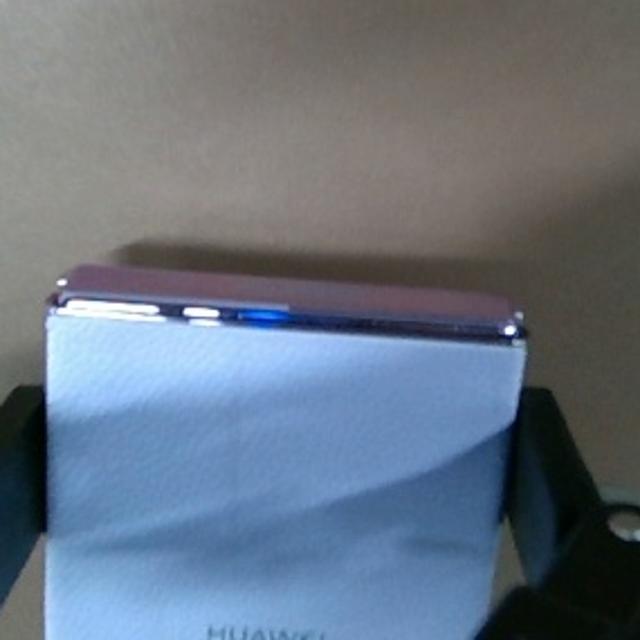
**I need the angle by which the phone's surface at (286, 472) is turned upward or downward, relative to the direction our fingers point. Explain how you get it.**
Normal (right, down, forward): [-0.03, 0.41, -0.91]
Fingers: [0.02, -0.35, 0.94]
Result: 4° down

